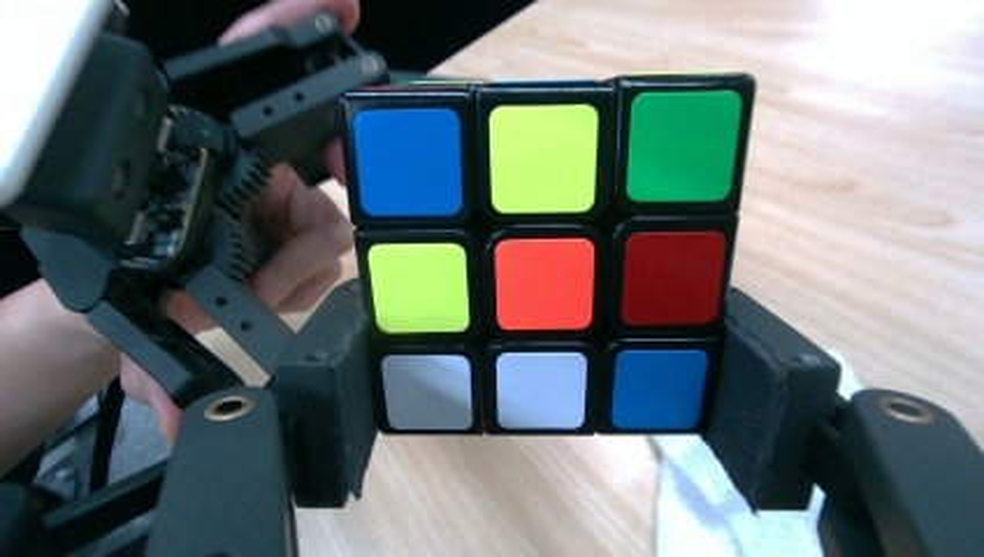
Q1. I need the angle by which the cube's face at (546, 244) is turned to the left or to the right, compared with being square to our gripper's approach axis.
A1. 3 degrees left.

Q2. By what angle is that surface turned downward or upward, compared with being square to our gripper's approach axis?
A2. 2 degrees down.

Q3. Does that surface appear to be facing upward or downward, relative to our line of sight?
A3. Down.

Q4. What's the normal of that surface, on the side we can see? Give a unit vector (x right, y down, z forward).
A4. x=-0.05, y=0.34, z=-0.94

